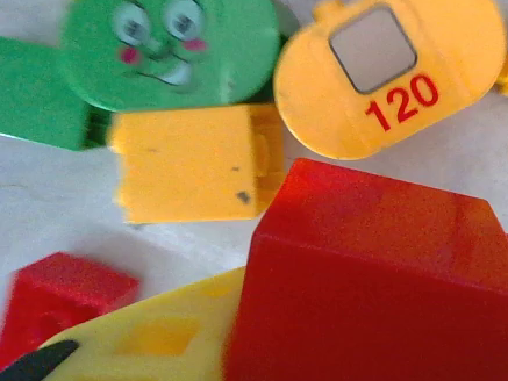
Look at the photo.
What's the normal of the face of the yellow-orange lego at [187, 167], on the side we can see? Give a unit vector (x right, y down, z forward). [-0.31, 0.20, -0.93]
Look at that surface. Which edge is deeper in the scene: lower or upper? lower
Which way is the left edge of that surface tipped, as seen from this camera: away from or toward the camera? away
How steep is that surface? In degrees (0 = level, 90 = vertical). 0 degrees
